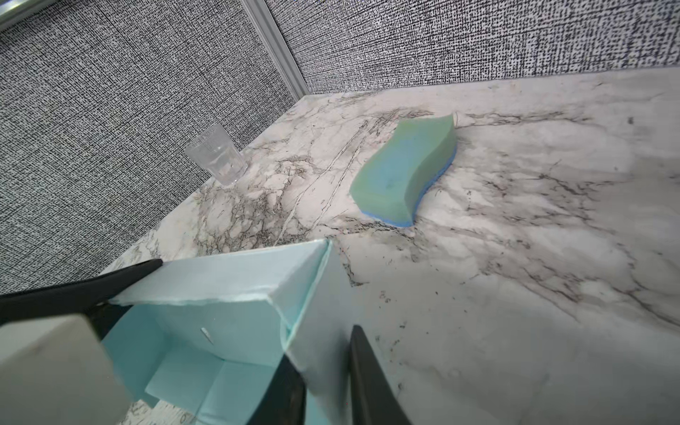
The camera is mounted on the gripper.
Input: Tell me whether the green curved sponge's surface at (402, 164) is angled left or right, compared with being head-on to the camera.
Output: Left
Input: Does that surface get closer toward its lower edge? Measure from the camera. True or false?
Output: True
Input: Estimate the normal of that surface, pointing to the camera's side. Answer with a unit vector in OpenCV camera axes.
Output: x=-0.42, y=-0.63, z=-0.65
